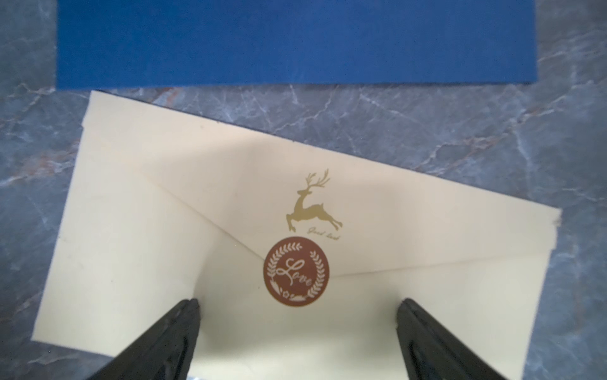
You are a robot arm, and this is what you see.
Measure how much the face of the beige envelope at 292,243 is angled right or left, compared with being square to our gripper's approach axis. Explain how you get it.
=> Normal (right, down, forward): x=0.02, y=0.00, z=-1.00
Fingers: x=-0.02, y=-0.45, z=0.89
Result: 0°
